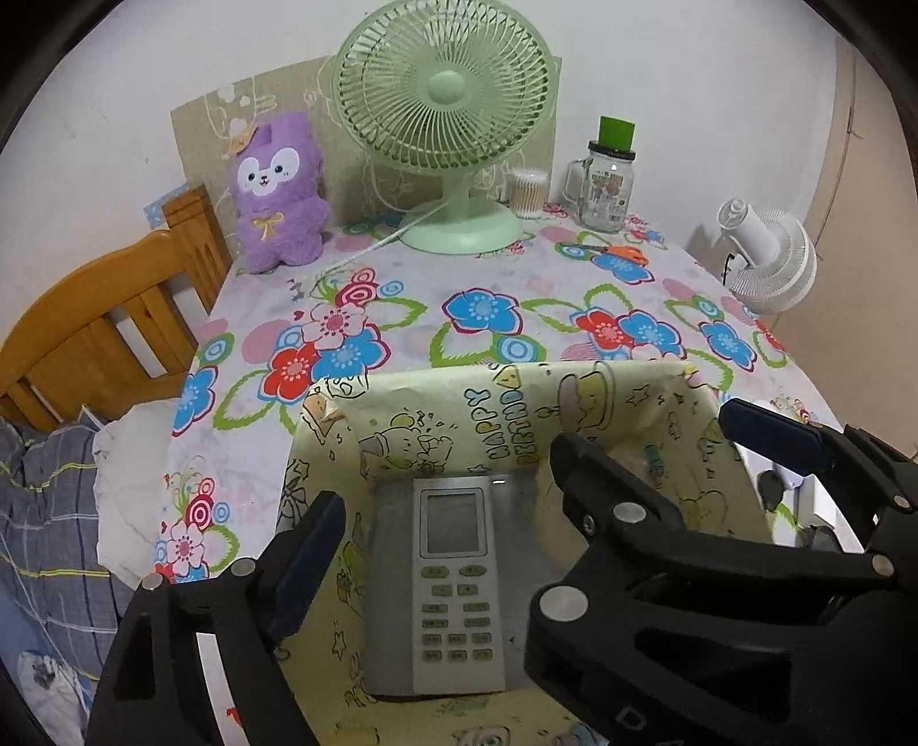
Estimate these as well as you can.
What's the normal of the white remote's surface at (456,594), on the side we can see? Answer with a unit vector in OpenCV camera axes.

[-0.01, -0.70, -0.72]

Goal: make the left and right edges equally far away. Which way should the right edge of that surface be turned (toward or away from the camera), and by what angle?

Turn it 1° away from the camera

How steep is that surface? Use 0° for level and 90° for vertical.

1°

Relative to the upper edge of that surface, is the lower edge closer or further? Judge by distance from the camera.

Closer

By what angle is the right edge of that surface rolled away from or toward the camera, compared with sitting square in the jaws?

1° toward

